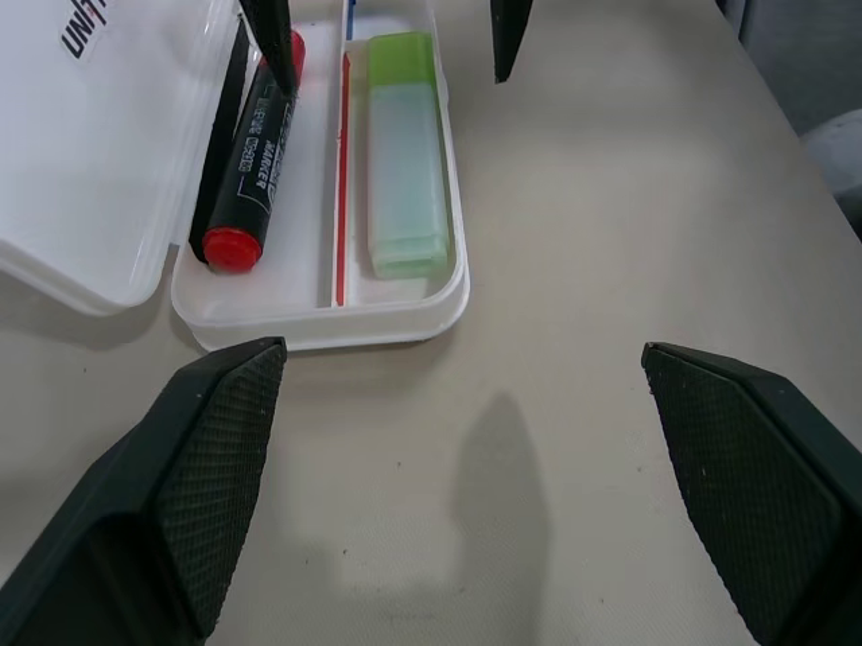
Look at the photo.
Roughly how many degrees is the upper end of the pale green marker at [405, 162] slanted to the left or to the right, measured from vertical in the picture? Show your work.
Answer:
Ends: upper [399, 33]; lower [410, 277]
Result: left by 3°
